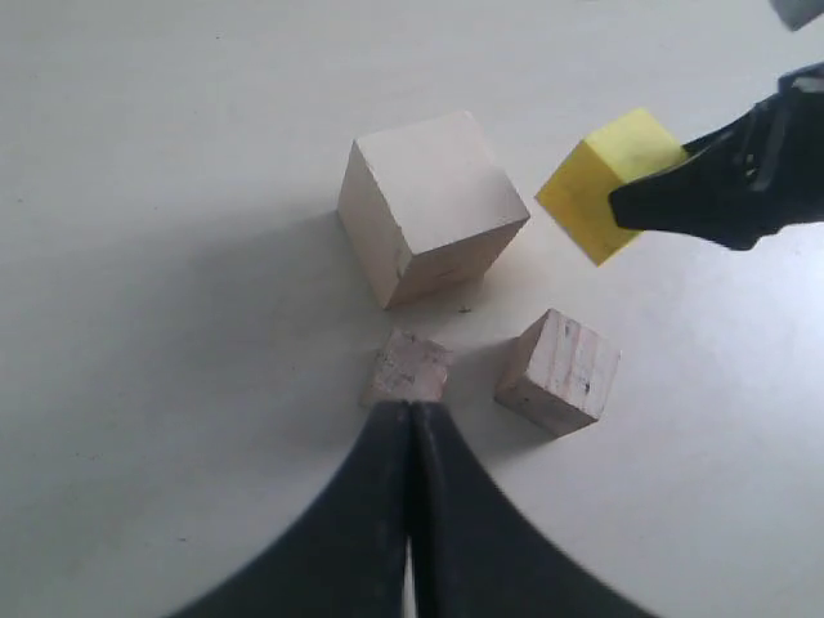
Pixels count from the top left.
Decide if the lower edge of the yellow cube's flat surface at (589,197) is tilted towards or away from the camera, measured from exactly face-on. away
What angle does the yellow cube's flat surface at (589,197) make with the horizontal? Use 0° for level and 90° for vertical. 88°
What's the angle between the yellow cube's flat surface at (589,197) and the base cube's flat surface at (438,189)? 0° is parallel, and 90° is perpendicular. 88°
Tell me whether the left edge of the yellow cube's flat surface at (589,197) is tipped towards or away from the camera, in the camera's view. away
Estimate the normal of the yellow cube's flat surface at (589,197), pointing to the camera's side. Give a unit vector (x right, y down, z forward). (-0.73, 0.51, -0.46)
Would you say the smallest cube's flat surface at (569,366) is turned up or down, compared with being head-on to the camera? up
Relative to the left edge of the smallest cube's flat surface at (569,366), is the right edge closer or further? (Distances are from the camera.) further
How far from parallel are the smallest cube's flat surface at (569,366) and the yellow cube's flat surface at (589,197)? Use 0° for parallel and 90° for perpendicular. 89°
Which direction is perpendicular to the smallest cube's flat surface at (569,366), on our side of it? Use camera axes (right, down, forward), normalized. (0.25, -0.39, -0.88)
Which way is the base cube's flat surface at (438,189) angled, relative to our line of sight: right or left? right
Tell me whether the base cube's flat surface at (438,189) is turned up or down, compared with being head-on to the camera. up
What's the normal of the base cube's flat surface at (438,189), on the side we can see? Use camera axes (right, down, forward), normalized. (0.25, -0.38, -0.89)
